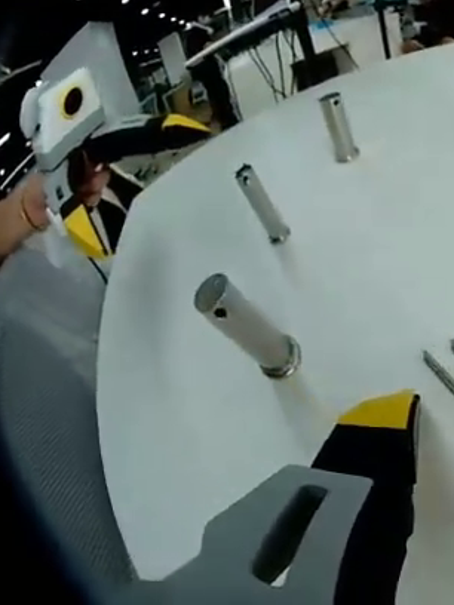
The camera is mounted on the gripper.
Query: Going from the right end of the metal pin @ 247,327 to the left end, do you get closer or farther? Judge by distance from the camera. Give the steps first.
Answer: Ends: left 202,283; right 296,368
Axis, right to left (right, down, forward): [-0.59, -0.53, -0.61]
Result: closer
